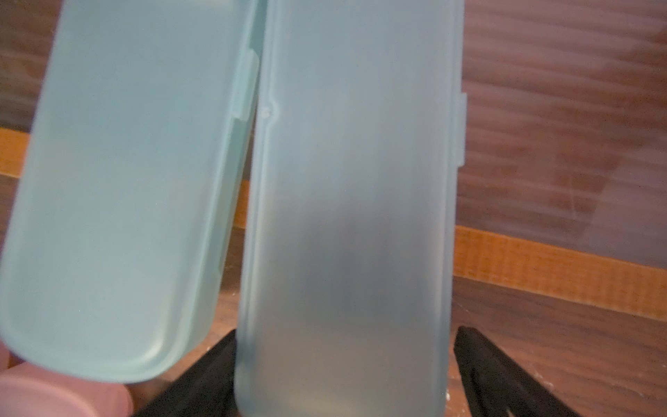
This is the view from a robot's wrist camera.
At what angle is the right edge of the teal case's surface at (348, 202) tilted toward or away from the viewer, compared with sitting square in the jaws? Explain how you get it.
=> Normal (right, down, forward): (-0.06, -0.12, -0.99)
Line between the fingertips: (1.00, 0.01, -0.04)
Result: Toward by 1°.
